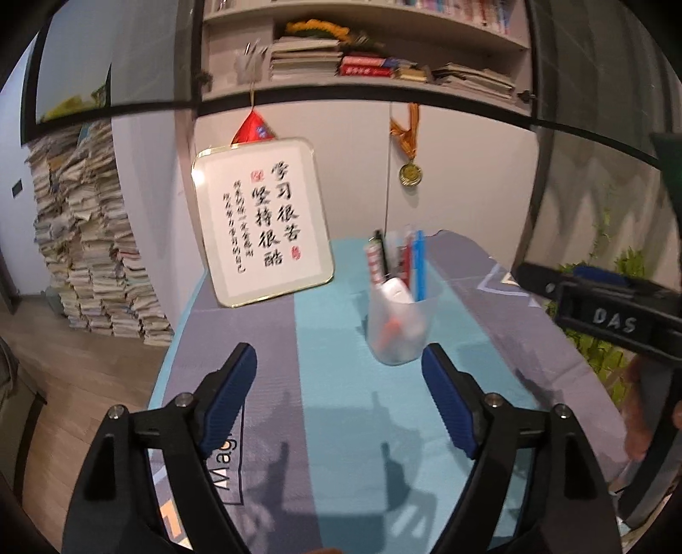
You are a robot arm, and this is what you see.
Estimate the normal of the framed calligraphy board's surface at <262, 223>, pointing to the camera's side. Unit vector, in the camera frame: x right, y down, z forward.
[0.37, 0.10, -0.93]
